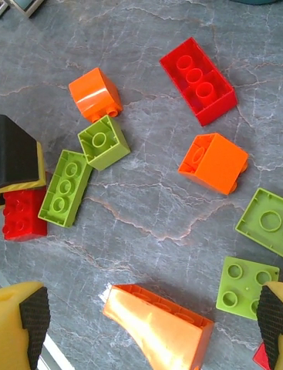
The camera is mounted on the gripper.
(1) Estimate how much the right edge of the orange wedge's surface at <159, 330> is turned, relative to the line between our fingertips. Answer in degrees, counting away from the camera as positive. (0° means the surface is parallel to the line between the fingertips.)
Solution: -24
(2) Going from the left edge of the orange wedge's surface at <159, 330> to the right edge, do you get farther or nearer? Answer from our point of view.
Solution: nearer
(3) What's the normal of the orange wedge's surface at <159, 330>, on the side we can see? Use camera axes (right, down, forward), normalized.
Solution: x=-0.44, y=-0.25, z=-0.86
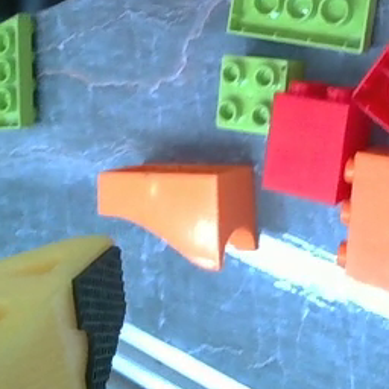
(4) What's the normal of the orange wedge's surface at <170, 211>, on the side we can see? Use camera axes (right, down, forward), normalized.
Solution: x=-0.56, y=0.16, z=-0.81
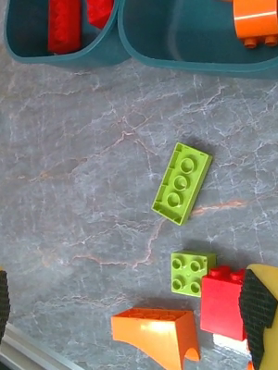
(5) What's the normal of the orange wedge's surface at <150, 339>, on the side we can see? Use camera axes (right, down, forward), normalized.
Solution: x=-0.57, y=-0.01, z=-0.82
